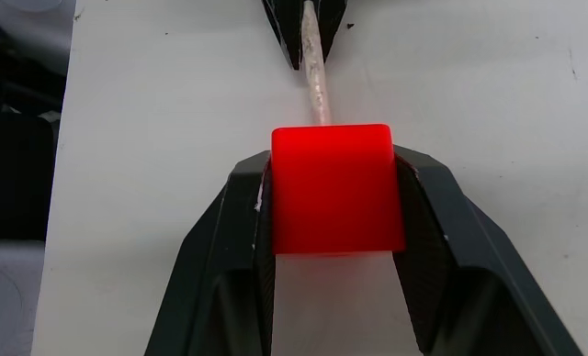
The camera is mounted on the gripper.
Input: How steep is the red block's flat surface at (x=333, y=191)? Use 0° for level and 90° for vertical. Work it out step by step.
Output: Normal (right, down, forward): (-0.06, -0.20, -0.98)
Up: (-0.02, -0.19, -0.98)
Result: 2 degrees.
